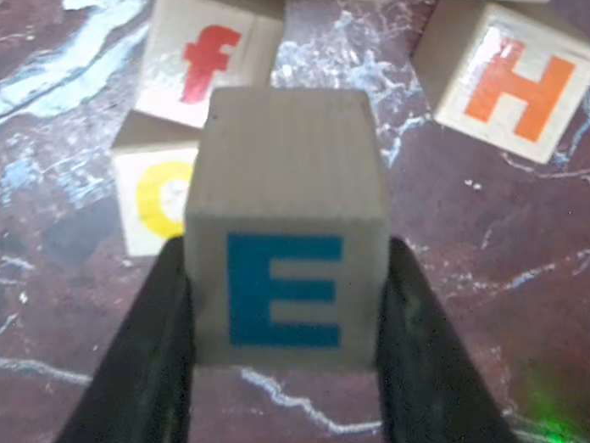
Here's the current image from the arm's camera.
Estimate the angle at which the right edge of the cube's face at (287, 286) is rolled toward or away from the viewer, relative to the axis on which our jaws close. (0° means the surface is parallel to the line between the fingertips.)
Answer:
1° away
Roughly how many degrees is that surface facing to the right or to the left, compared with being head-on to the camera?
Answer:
1° right
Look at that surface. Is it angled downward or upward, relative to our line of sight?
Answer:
down
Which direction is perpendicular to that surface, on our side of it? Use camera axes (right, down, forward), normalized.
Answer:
[0.02, 0.63, -0.78]
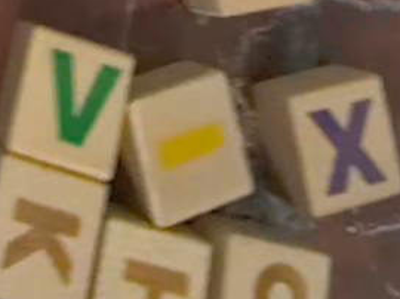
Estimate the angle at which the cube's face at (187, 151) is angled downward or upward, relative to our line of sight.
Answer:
9° down
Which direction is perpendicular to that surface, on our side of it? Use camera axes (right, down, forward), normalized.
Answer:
[0.34, 0.14, -0.93]
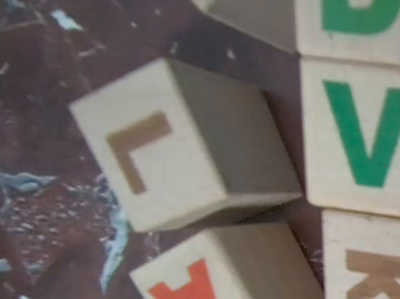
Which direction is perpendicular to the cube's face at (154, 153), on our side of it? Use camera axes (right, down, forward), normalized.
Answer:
[-0.70, 0.02, -0.71]
